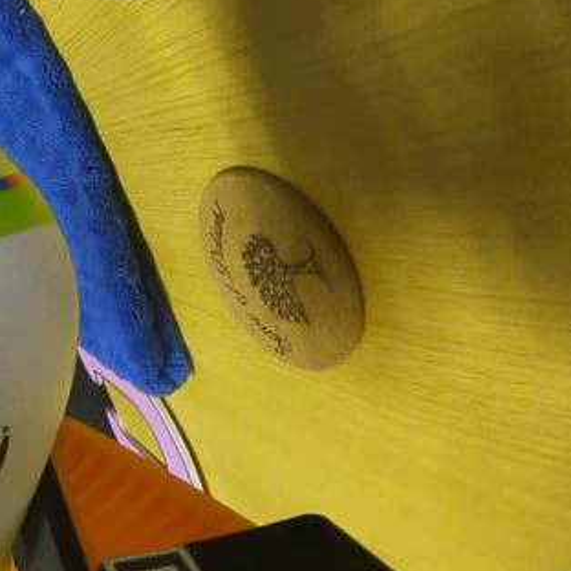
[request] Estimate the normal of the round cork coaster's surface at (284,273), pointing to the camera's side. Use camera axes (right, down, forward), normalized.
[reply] x=-0.70, y=0.50, z=-0.51
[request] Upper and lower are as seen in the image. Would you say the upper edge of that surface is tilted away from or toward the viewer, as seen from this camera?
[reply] toward the viewer
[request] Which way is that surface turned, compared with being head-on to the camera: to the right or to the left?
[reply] to the left
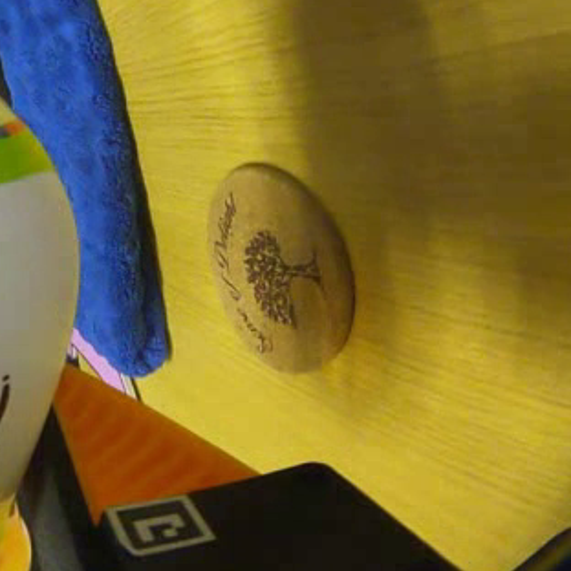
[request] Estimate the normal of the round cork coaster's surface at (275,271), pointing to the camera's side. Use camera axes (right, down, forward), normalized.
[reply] x=-0.76, y=0.36, z=-0.54
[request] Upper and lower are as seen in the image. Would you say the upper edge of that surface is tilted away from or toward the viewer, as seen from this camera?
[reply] toward the viewer
